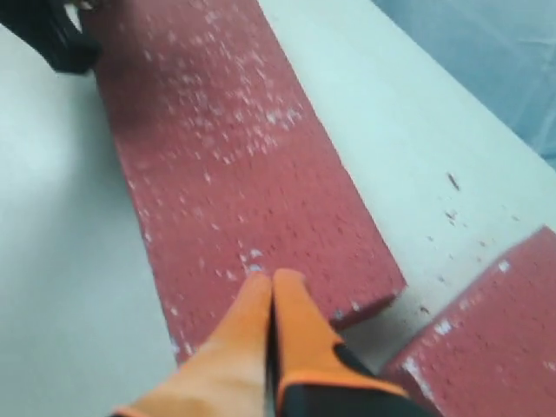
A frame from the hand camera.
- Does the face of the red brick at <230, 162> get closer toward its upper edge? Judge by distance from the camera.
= no
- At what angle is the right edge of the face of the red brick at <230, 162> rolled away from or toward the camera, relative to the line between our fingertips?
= 2 degrees away from the camera
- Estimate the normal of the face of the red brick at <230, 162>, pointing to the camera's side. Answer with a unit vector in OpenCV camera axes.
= x=0.06, y=-0.43, z=-0.90
